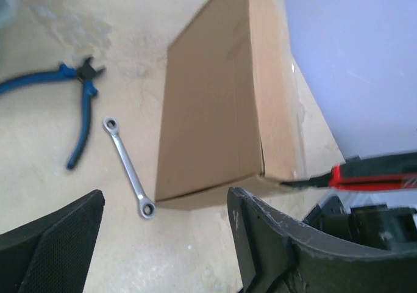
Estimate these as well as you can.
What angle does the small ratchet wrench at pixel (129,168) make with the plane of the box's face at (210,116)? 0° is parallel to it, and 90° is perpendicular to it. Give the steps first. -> Ends: lower (151,218); upper (107,117)
Axis, upper to lower (right, down, forward): (0.41, 0.91, -0.02)
Other normal: (-0.78, -0.25, -0.58)
Result: 33 degrees
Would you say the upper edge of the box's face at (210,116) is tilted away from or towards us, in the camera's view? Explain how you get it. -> Normal (right, down, forward): (-0.78, -0.25, -0.58)
Result: Away
